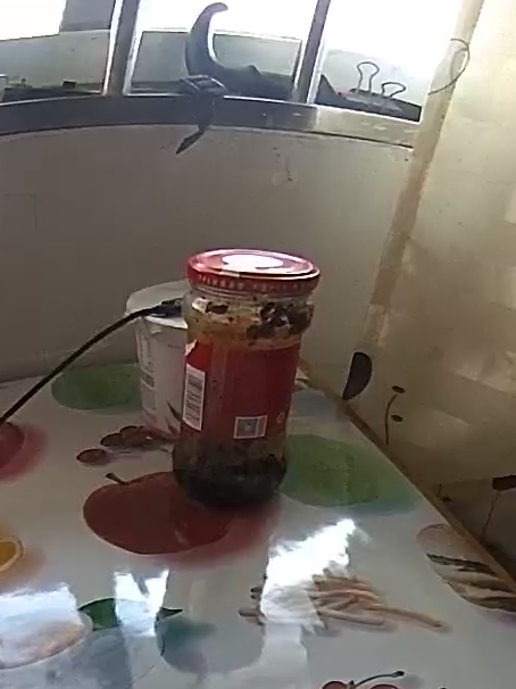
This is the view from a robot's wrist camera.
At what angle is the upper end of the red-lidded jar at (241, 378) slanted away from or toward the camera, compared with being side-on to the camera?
22° toward
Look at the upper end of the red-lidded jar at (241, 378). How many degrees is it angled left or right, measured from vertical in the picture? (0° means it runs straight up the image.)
7° right
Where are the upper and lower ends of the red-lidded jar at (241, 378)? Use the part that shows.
(259, 250) and (227, 509)
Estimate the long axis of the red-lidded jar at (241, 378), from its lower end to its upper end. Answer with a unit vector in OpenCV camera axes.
(0.11, -0.95, -0.31)
